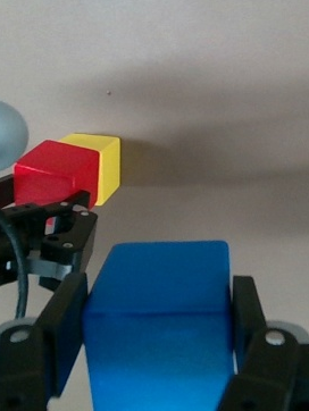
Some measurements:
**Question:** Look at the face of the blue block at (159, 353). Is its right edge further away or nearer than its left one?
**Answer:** Nearer

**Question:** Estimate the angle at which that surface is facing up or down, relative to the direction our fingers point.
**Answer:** 3° down

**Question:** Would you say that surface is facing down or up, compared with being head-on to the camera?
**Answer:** Down

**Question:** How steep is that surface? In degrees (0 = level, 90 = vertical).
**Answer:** 8°

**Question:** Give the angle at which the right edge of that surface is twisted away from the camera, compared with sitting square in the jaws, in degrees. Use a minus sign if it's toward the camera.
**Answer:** -4

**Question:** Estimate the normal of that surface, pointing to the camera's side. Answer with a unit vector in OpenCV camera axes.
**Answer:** (-0.15, 0.30, -0.94)

